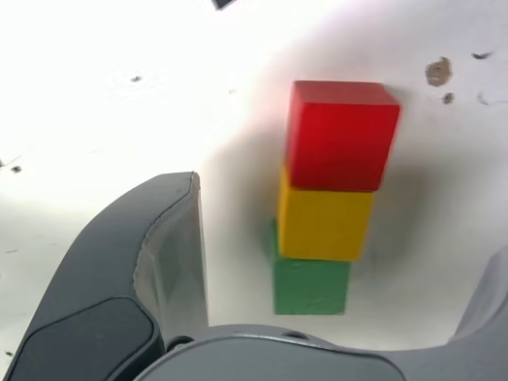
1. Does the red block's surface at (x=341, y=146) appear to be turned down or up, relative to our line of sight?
down
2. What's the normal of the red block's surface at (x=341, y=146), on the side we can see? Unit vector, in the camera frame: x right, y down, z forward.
[-0.01, 0.48, -0.88]
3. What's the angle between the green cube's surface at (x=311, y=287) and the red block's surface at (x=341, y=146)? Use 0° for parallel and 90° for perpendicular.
2°
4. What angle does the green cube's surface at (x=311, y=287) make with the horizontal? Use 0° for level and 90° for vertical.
3°
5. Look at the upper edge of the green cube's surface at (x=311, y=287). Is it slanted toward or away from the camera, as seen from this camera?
toward the camera
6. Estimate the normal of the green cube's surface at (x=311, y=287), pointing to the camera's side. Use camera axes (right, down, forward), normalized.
[0.00, 0.44, -0.90]
